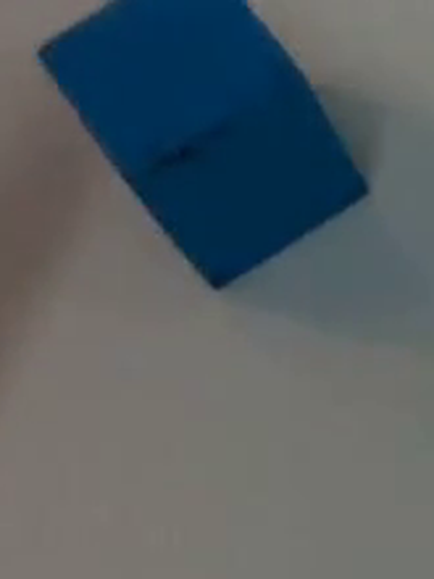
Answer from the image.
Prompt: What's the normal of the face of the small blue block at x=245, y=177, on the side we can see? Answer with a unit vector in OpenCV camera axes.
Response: [0.42, 0.63, -0.65]

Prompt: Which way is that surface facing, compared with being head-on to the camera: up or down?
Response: Down.

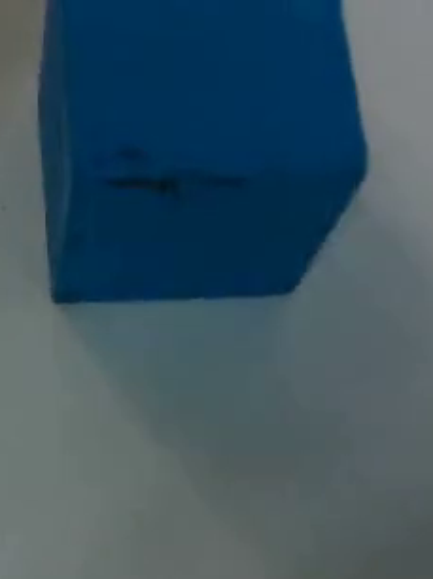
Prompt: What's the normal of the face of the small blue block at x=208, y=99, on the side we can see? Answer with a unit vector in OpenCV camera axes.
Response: [0.22, -0.46, -0.86]

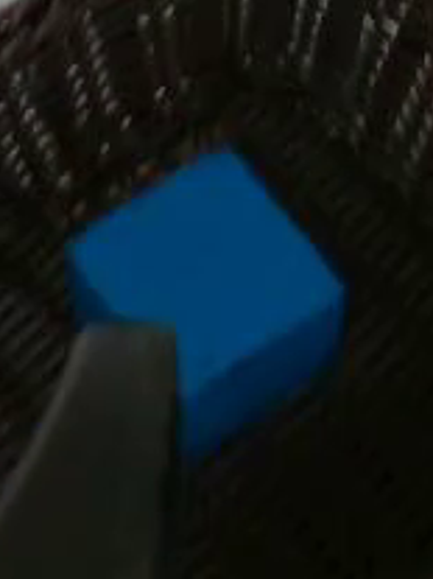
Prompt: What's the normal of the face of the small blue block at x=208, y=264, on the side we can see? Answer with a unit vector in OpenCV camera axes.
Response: [0.04, -0.41, -0.91]

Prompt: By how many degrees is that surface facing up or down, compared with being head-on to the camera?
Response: Up by 25°.

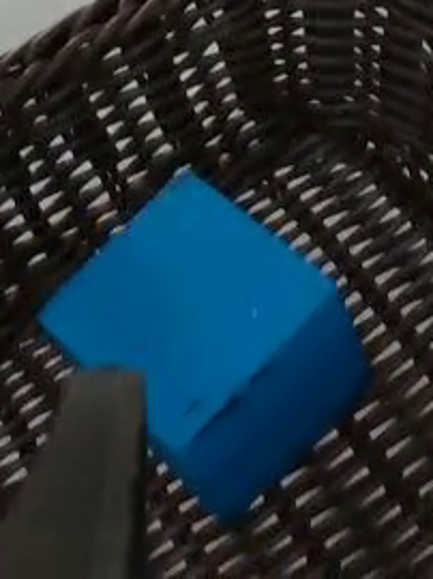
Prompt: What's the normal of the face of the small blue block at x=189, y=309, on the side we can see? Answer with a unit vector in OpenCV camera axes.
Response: [-0.12, -0.40, -0.91]

